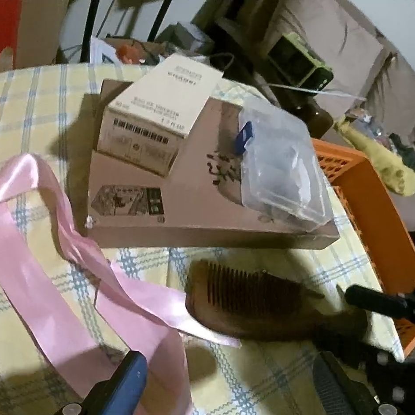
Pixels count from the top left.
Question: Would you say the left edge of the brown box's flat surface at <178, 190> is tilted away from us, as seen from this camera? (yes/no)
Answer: no

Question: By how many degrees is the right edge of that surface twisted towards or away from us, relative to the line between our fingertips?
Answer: away from us by 27°

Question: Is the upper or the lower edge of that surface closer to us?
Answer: the lower edge

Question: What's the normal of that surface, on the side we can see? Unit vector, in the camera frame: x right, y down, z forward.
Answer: (0.40, -0.56, -0.72)

